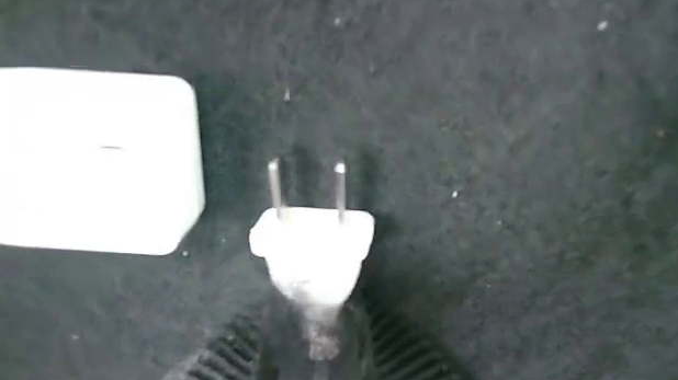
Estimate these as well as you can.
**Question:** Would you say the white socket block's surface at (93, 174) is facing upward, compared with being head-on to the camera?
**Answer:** nope

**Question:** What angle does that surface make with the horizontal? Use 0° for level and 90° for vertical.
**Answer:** 5 degrees

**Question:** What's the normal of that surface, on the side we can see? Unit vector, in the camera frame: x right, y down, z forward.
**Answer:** [-0.04, 0.32, -0.95]

